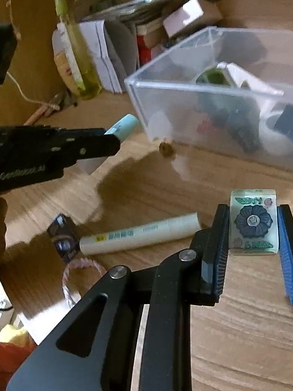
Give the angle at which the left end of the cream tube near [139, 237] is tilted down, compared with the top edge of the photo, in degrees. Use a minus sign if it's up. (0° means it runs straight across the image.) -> 12
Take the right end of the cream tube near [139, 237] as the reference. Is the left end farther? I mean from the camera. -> yep
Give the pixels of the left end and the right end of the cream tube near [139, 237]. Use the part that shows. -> [79, 248] and [199, 222]
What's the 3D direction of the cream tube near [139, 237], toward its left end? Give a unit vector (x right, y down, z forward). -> [-0.92, 0.25, 0.30]
